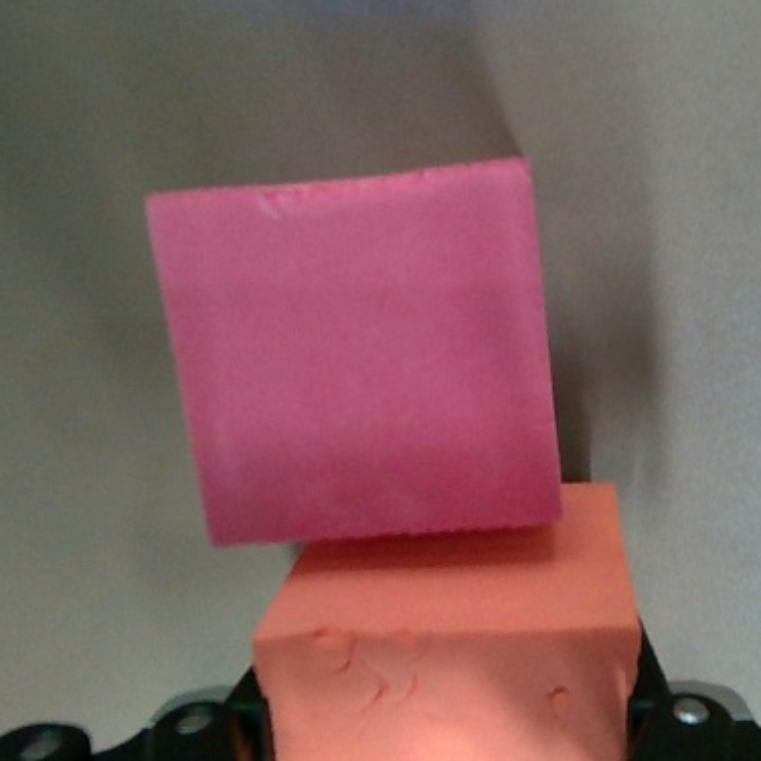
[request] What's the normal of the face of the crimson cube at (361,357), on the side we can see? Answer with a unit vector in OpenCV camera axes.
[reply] x=-0.14, y=0.22, z=-0.96
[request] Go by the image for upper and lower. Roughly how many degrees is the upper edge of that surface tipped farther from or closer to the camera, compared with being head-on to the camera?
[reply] 11 degrees closer to the camera
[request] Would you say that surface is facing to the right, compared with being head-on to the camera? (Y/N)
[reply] N
